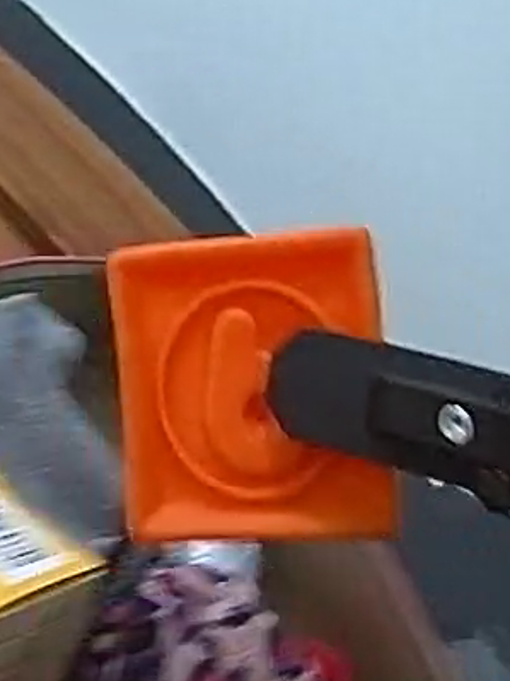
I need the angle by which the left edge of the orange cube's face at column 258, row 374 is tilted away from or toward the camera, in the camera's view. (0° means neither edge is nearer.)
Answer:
1° away
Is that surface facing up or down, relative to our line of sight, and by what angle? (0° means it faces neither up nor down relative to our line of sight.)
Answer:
2° up
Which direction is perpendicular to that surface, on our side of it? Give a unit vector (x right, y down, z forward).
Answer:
x=-0.02, y=-0.07, z=-1.00
